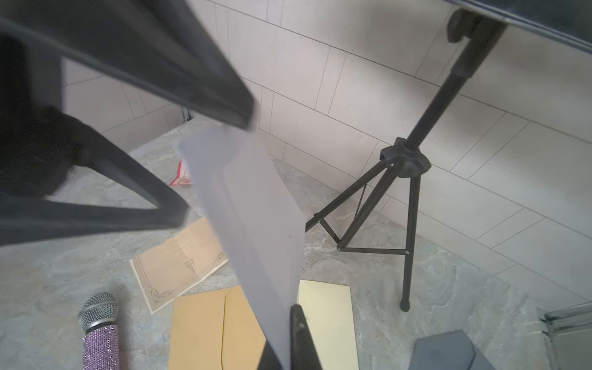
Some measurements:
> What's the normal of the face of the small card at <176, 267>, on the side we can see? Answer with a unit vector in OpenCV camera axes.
(0.19, -0.68, -0.71)
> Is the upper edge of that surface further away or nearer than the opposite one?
further away
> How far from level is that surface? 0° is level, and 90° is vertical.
0 deg
